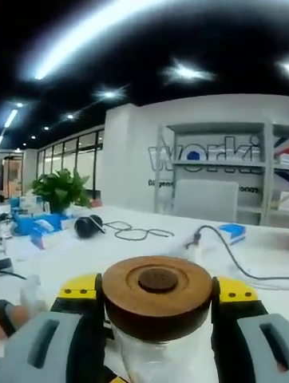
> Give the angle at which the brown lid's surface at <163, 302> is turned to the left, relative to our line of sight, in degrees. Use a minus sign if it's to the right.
-3
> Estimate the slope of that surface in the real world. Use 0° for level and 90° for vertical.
5°
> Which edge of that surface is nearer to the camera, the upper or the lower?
the lower edge
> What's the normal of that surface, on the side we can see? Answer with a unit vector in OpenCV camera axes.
x=0.02, y=-0.99, z=-0.16
